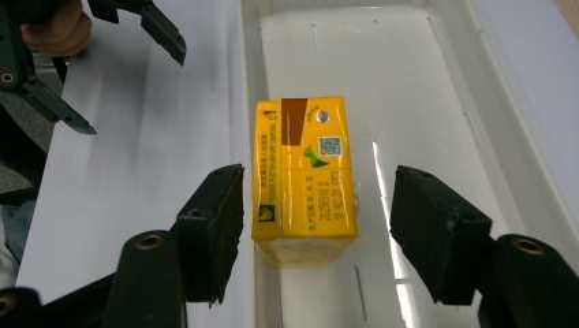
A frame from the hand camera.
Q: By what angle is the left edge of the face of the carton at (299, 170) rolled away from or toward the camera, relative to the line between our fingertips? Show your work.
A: Normal (right, down, forward): x=-0.02, y=-0.41, z=-0.91
Line between the fingertips: x=1.00, y=0.01, z=0.01
Result: Away from the camera by 2°
